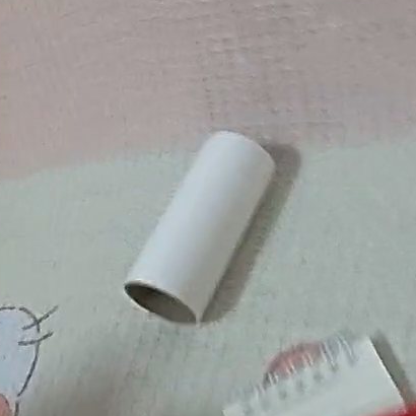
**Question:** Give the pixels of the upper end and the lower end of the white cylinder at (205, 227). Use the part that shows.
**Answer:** (252, 140) and (159, 316)

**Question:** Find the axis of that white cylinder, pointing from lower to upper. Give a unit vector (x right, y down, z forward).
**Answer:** x=0.42, y=-0.79, z=0.45

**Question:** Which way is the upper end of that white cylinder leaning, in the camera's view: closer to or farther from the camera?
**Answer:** Farther

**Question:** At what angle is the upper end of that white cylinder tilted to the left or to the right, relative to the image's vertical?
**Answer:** 28 deg right

